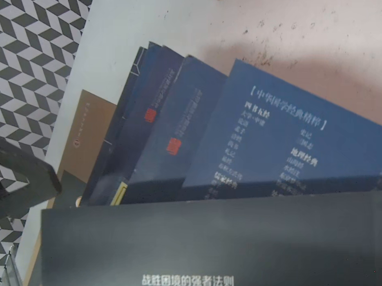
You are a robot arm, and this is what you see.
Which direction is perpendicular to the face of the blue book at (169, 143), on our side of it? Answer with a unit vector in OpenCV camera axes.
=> [-0.45, -0.27, -0.85]
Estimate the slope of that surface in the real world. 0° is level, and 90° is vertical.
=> 23°.
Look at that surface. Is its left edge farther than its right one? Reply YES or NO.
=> YES
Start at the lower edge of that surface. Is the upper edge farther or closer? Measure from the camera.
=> Farther.
